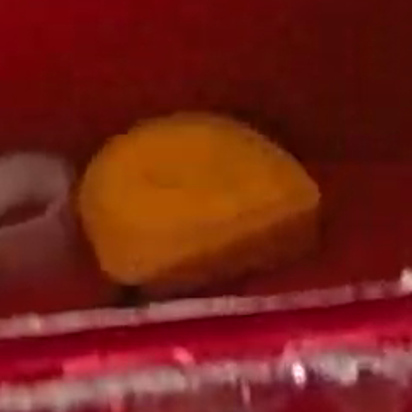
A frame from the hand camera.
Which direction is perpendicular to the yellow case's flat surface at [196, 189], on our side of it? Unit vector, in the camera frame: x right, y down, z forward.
(-0.12, -0.65, -0.75)
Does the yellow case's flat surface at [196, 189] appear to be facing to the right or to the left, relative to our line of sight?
left
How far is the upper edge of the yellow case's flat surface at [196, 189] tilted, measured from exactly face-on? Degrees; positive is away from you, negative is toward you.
42
